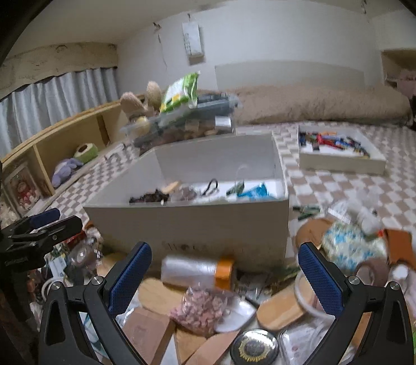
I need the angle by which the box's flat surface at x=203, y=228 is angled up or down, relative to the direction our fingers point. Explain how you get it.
Normal (right, down, forward): [-0.26, 0.47, -0.84]
Fingers: [0.10, -0.20, 0.98]
Result: 17° down

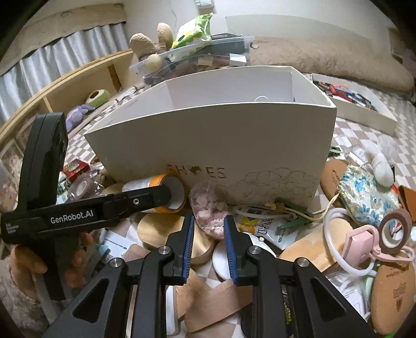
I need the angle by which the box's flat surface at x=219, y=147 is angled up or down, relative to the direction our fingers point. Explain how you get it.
Normal (right, down, forward): [-0.32, 0.66, -0.68]
Fingers: [0.01, -0.20, 0.98]
Result: 32° down

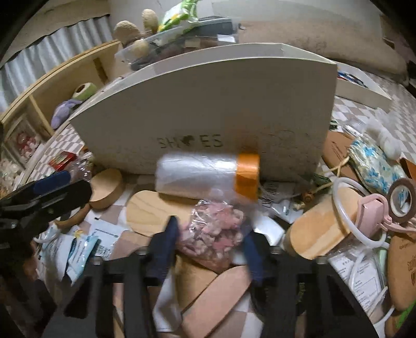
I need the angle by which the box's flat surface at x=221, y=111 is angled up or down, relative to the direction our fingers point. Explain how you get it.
Normal (right, down, forward): [-0.25, 0.72, -0.64]
Fingers: [0.01, -0.20, 0.98]
Result: 37° down

